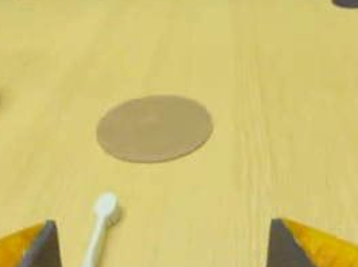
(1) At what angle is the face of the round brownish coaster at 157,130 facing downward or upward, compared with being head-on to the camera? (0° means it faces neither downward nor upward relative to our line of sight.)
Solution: Up by 51°.
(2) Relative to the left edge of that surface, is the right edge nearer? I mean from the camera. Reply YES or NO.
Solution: YES
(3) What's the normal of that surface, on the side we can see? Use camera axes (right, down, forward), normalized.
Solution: x=-0.09, y=-0.77, z=-0.64
